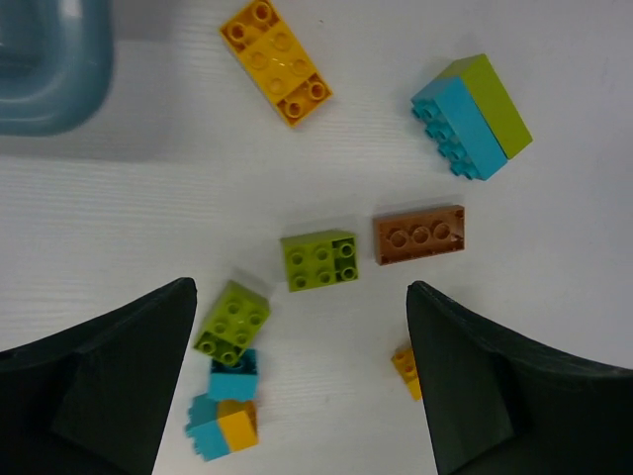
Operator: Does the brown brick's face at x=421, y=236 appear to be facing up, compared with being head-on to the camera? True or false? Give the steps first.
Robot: Normal (right, down, forward): x=0.17, y=0.27, z=-0.95
Result: False.
